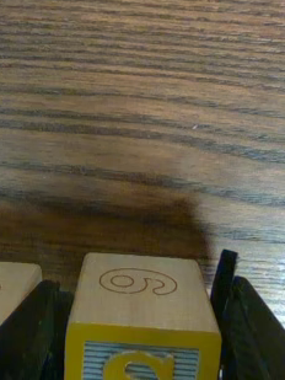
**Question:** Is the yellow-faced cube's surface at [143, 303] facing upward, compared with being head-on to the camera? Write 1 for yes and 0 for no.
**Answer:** 1

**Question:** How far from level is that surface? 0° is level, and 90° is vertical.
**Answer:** 90°

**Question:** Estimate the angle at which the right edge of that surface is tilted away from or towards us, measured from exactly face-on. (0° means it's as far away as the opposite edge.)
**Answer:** 7° away from us

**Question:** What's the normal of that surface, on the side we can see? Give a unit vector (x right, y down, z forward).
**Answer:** (0.06, -0.96, -0.29)

